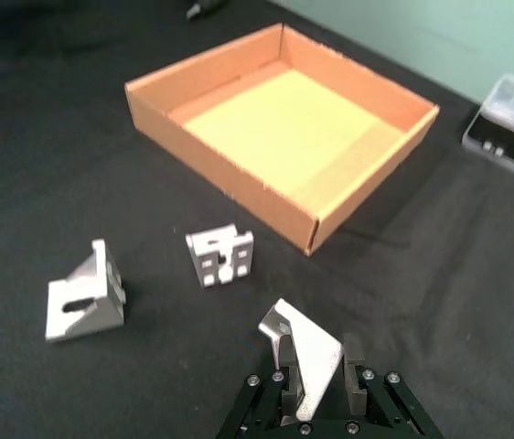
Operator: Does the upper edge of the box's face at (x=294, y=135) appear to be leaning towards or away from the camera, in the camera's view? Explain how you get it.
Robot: Normal (right, down, forward): [0.08, -0.62, -0.78]
Result: Away from the camera.
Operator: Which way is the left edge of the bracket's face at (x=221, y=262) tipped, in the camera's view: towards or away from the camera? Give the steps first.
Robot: Normal (right, down, forward): [0.35, 0.76, -0.56]
Result: Towards the camera.
